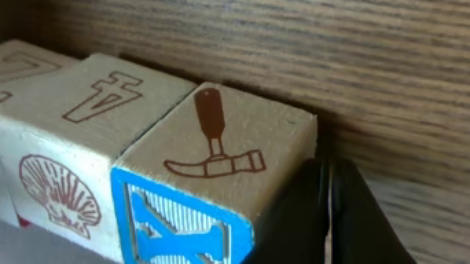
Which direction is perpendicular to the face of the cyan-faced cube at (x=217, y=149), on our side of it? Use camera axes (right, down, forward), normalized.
[-0.05, -0.73, -0.68]
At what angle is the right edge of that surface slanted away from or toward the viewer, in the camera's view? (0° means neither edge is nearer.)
Toward by 6 degrees.
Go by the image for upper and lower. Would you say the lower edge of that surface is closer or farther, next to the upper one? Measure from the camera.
Closer.
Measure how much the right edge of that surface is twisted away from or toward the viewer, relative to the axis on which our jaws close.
Away by 3 degrees.
